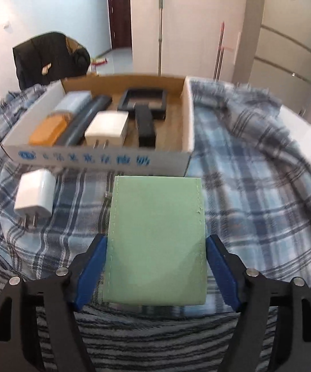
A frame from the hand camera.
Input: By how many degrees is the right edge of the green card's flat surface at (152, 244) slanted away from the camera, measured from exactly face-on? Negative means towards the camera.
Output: -2
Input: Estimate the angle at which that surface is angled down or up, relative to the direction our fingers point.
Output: up by 42°
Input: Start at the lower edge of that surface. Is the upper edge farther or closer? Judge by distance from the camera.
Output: farther
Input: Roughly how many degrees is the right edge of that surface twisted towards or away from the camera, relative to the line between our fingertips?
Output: towards by 1°
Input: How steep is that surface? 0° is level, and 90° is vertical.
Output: 6°
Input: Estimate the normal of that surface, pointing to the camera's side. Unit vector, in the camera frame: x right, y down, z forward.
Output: (-0.02, -0.49, -0.87)
